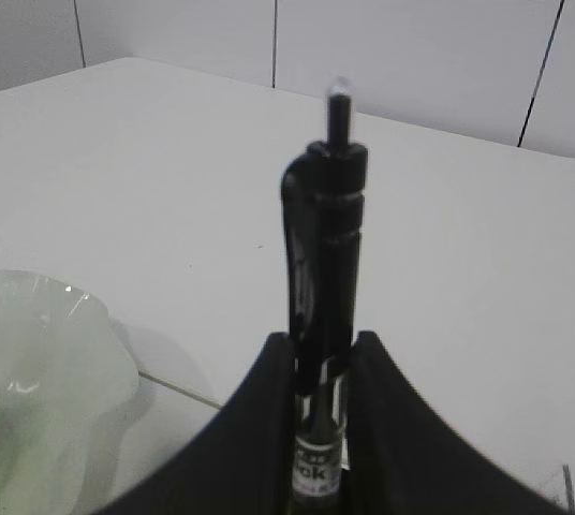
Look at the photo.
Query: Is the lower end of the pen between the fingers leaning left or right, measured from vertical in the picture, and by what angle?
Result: Left by 3°.
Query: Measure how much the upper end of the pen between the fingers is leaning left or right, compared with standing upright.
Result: Left by 3°.
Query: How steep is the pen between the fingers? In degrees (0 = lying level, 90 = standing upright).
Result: 78°.
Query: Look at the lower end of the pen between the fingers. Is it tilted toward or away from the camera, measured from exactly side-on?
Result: Away from the camera.
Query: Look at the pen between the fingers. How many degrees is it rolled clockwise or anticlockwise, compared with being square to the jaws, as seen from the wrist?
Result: Clockwise by 2°.
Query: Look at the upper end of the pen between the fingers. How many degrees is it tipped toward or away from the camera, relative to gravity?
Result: Away from the camera by 12°.
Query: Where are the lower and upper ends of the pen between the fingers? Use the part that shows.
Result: x=313, y=509 and x=332, y=79
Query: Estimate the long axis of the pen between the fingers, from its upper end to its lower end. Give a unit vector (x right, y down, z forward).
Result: [-0.01, 0.92, 0.39]
